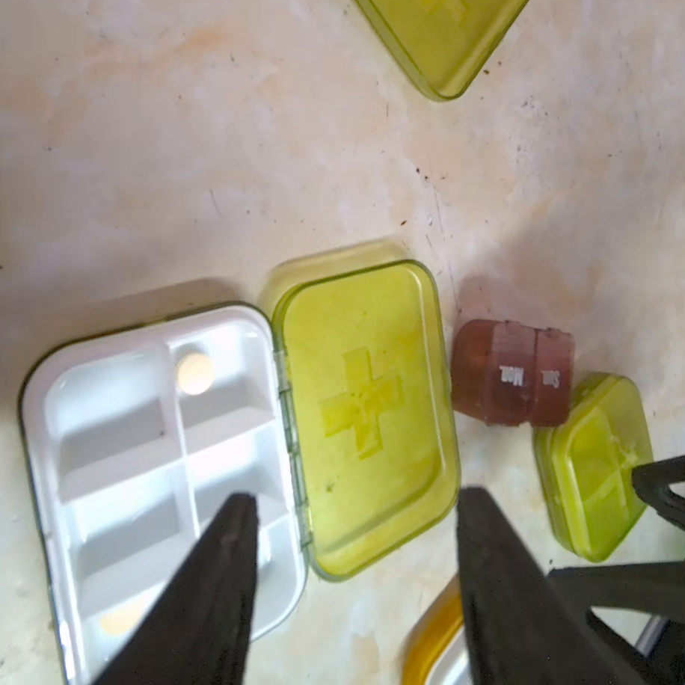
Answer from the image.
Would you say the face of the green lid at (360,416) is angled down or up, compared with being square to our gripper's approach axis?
Up
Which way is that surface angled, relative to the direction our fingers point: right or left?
Right
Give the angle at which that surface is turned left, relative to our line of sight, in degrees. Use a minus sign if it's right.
-36
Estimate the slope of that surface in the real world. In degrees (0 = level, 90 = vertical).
1 degree
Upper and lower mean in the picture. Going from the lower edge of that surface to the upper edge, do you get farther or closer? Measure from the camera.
Closer
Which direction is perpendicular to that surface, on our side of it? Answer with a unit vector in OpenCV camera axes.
[0.54, 0.14, -0.83]
